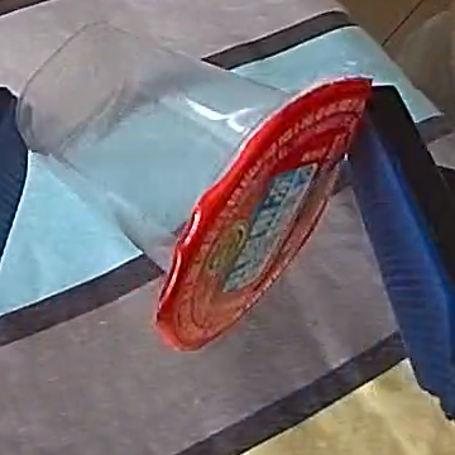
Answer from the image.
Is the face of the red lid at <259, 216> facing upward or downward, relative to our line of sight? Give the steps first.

Normal (right, down, forward): x=0.72, y=0.56, z=-0.41
Result: downward

